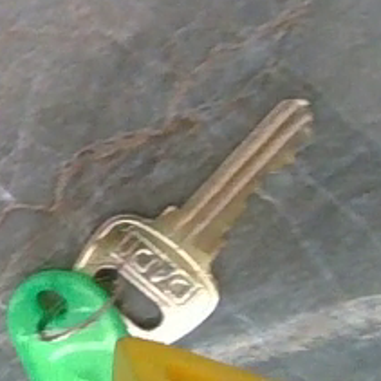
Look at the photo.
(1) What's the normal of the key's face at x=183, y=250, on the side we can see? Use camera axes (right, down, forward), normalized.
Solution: x=-0.06, y=0.23, z=-0.97
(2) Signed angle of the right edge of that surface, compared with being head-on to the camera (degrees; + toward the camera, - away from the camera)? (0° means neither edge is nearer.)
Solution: 4
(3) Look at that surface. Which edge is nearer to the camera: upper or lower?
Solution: The upper edge.
